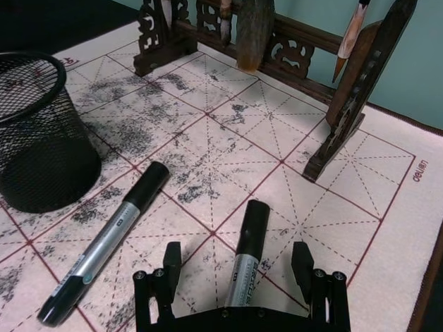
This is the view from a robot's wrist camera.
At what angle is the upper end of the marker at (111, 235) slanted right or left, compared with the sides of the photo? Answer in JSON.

{"direction": "right", "degrees": 37}

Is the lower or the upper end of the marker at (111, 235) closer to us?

Lower

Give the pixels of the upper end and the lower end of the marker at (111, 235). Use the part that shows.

(163, 165) and (44, 324)

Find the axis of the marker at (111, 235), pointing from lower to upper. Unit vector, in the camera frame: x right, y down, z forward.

[0.40, -0.70, 0.58]

